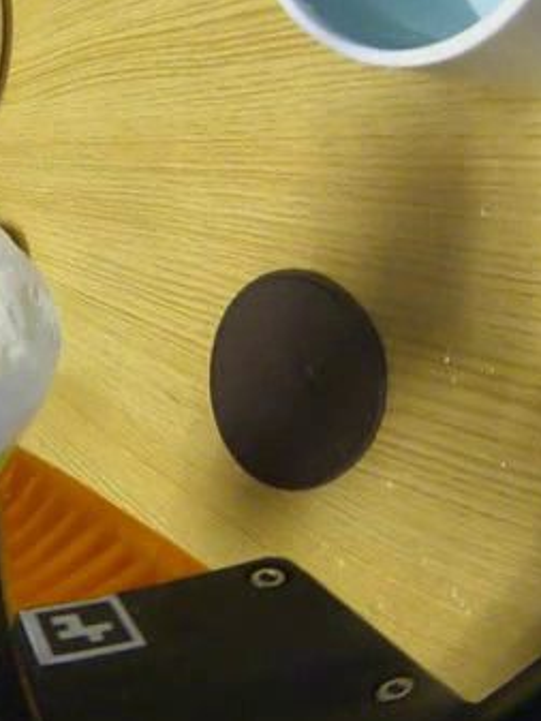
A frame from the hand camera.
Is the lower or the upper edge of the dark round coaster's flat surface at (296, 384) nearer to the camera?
The upper edge
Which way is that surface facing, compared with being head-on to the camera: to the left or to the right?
To the left
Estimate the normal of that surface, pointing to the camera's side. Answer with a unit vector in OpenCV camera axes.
[-0.71, 0.12, -0.69]
